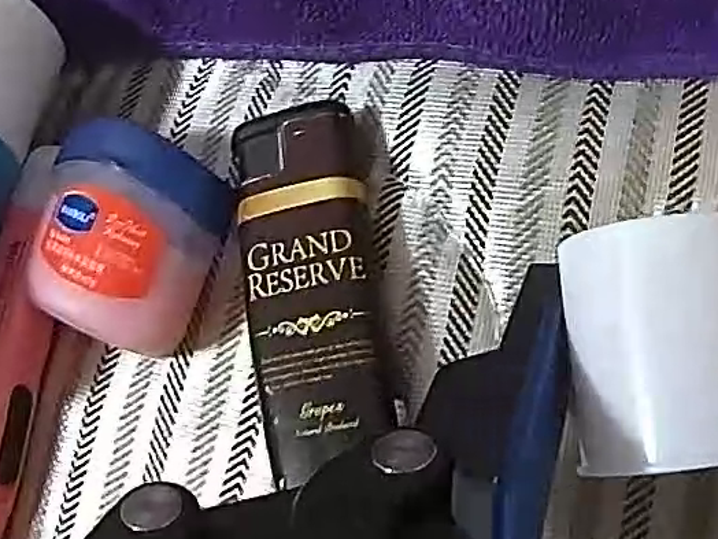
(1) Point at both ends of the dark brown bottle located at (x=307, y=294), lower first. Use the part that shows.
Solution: (x=332, y=486) and (x=295, y=100)
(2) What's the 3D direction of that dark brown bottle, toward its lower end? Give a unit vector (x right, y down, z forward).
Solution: (0.09, 0.93, -0.35)
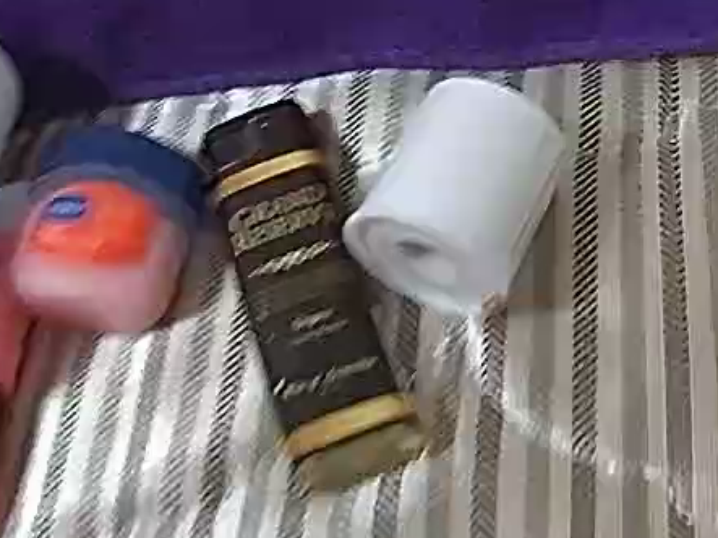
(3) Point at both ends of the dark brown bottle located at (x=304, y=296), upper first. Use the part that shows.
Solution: (x=253, y=110) and (x=361, y=480)
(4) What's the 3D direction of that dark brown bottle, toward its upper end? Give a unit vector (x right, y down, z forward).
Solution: (-0.27, -0.80, 0.54)
